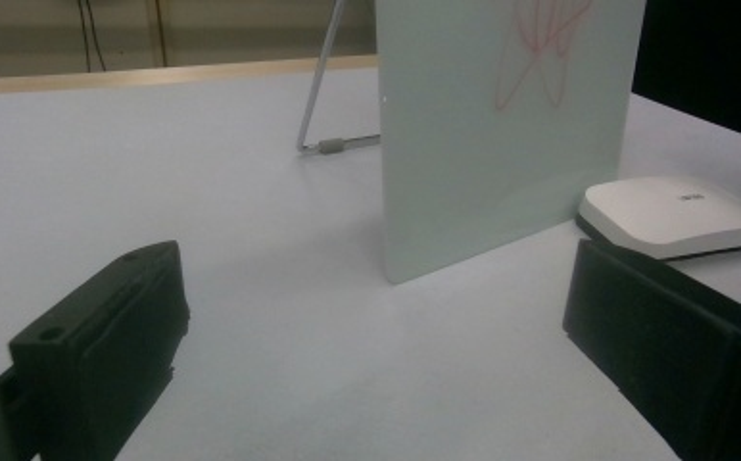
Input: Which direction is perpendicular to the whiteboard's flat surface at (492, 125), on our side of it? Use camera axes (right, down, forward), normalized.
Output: [0.57, 0.27, -0.77]
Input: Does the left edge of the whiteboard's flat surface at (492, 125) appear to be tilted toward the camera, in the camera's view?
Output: yes
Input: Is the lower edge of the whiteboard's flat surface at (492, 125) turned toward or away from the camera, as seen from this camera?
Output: away
